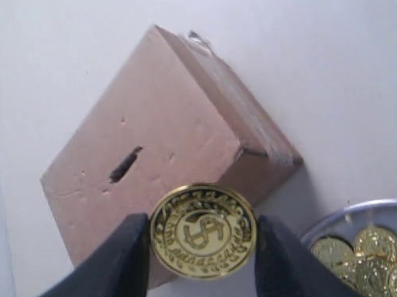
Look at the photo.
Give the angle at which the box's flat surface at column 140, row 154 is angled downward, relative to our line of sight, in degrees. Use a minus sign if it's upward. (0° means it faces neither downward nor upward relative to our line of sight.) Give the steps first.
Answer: Normal (right, down, forward): (-0.61, -0.07, -0.79)
Result: -5
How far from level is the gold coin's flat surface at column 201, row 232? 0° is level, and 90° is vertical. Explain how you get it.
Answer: Normal (right, down, forward): (-0.08, 0.25, -0.97)
Up: (-0.60, -0.07, -0.80)
Result: 37 degrees.
